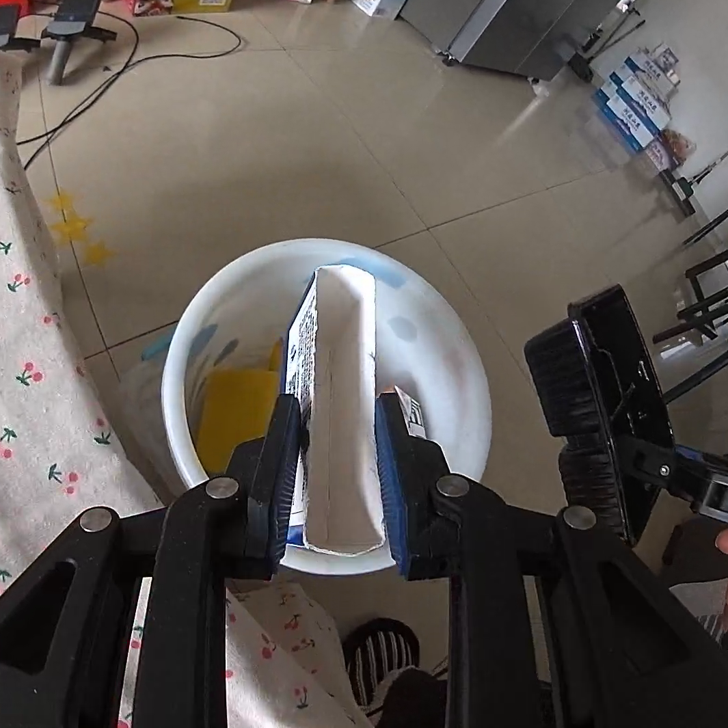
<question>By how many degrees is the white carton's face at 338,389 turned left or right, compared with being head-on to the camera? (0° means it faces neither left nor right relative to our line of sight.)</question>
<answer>Right by 11°</answer>
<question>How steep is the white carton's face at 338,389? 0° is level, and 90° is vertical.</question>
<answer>14°</answer>
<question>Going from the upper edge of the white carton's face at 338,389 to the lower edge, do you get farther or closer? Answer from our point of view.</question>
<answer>Closer</answer>
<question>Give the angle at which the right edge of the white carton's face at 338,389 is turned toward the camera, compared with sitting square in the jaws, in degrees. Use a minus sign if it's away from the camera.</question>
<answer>-9</answer>
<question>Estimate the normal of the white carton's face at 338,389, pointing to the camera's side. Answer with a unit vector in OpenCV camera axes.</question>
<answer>(0.23, -0.40, -0.89)</answer>
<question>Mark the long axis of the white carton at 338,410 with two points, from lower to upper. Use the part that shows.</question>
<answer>340,554 and 336,265</answer>
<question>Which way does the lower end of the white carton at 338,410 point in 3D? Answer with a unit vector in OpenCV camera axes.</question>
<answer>(0.04, 0.91, -0.42)</answer>
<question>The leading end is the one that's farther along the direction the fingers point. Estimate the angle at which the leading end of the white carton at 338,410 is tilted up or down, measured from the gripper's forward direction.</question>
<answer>Up by 41°</answer>
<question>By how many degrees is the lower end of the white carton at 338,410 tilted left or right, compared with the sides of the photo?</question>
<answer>Right by 1°</answer>
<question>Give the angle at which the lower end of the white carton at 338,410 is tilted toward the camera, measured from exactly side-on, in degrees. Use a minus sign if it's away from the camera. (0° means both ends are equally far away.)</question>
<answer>21</answer>
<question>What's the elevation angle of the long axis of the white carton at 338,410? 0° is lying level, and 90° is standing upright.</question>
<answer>4°</answer>
